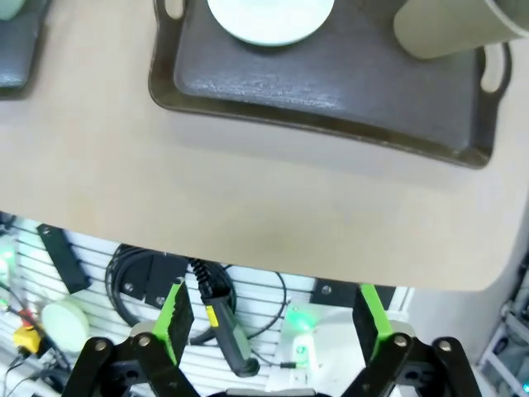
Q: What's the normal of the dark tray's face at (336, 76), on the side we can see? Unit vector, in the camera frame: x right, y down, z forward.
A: [0.01, 0.21, -0.98]
